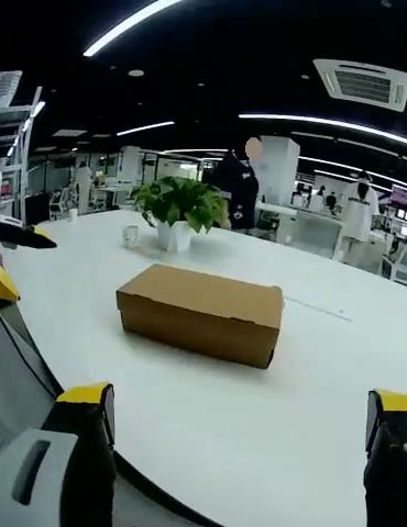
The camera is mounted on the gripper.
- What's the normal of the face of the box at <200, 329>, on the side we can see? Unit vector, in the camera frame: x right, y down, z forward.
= (-0.33, 0.31, -0.89)
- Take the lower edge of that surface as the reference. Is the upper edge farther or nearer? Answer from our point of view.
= Nearer
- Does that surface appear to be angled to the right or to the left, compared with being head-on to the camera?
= To the left
